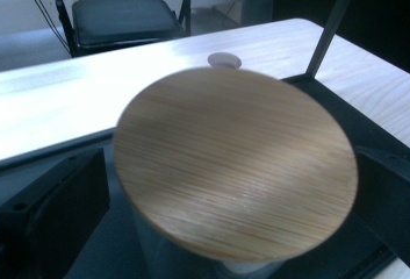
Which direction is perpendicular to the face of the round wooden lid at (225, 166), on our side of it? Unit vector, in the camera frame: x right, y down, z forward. [0.09, -0.66, -0.75]
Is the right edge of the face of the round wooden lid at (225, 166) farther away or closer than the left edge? farther away
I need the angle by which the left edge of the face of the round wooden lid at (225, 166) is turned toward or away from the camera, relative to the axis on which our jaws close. 5 degrees toward the camera
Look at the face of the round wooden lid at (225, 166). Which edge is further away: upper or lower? the upper edge
